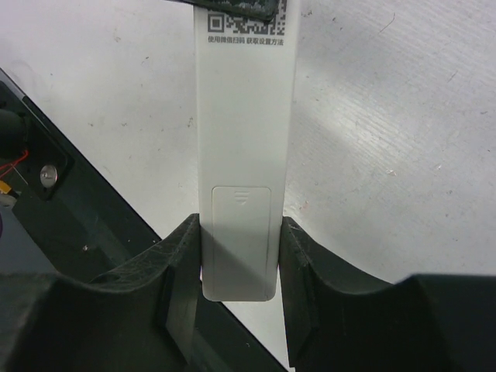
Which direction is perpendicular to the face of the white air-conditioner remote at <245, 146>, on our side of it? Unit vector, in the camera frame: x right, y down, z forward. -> (0.07, 0.37, -0.93)
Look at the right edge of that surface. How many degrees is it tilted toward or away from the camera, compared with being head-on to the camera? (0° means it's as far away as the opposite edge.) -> 3° away
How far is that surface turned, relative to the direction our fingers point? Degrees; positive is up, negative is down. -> 28
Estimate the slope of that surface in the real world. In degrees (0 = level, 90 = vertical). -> 34°
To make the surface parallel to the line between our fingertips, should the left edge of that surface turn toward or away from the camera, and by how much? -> turn it 3° away from the camera
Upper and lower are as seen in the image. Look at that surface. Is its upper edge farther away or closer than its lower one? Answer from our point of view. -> closer
